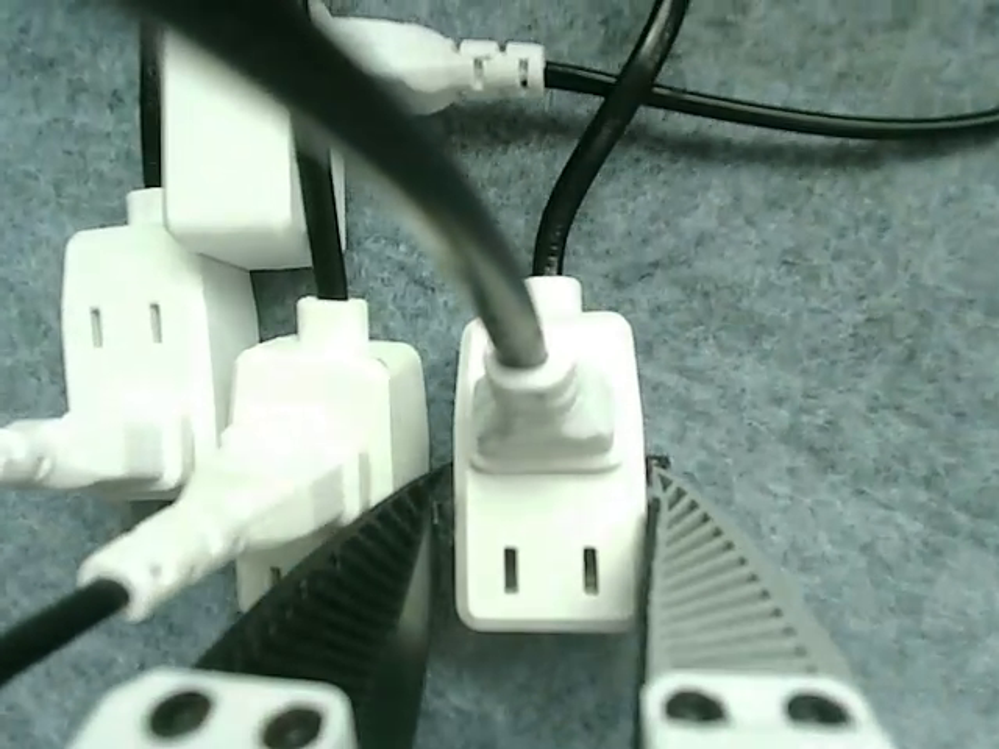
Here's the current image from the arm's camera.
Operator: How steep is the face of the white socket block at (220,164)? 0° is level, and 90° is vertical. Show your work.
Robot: Normal (right, down, forward): [-0.12, 0.03, -0.99]
Up: [-0.20, 0.05, -0.98]
Result: 5 degrees
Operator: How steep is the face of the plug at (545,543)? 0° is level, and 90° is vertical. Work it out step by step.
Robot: Normal (right, down, forward): [-0.07, -0.04, -1.00]
Up: [-0.20, 0.05, -0.98]
Result: 9 degrees
